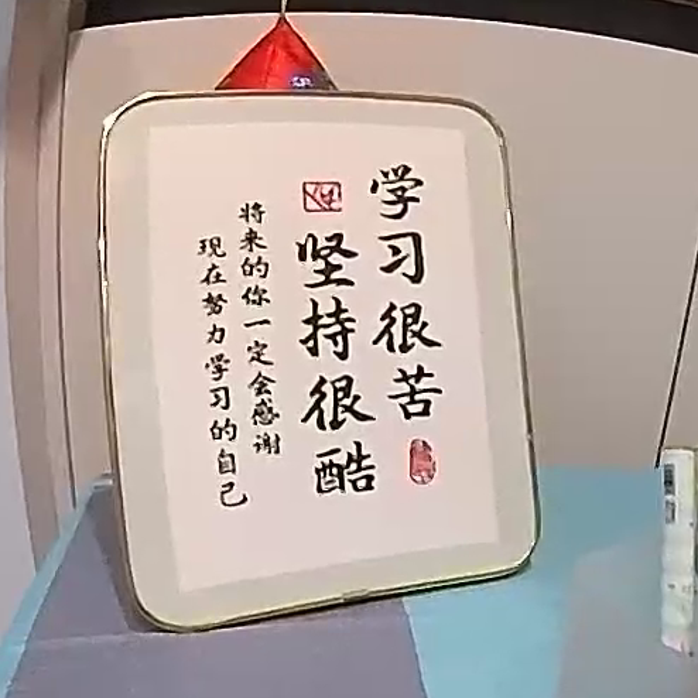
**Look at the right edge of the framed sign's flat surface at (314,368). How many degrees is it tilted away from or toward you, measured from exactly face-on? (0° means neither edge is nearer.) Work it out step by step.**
Normal (right, down, forward): [0.29, -0.20, -0.93]
Result: away by 15 deg

